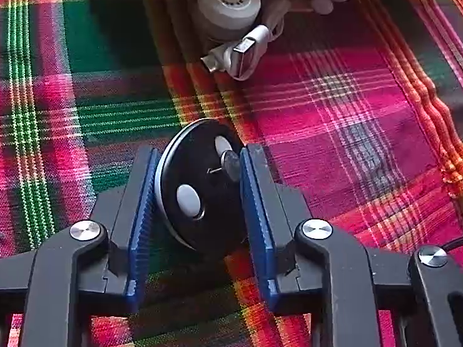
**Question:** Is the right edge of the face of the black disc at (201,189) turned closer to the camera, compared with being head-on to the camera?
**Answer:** no

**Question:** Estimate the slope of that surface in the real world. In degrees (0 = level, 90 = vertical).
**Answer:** 20 degrees

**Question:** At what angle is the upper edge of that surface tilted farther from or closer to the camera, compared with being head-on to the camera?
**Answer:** 4 degrees farther

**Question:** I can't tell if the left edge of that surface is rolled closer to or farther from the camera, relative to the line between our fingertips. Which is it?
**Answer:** closer

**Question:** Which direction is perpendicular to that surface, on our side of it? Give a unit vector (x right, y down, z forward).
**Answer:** [0.61, -0.11, -0.79]

